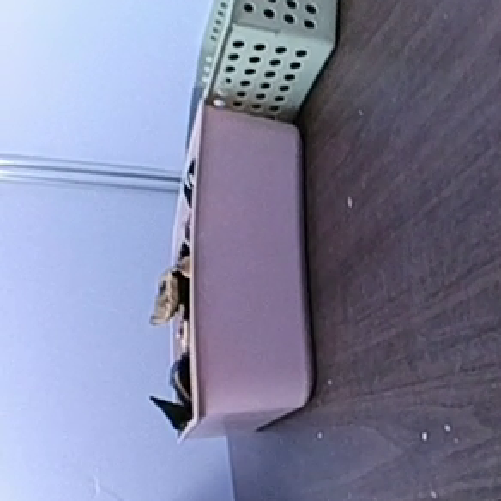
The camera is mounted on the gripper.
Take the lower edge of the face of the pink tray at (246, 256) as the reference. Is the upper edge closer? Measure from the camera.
No
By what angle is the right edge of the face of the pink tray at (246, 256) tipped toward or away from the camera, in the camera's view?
Away from the camera by 17°
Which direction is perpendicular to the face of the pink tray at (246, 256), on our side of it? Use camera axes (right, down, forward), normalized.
[0.28, -0.34, -0.90]
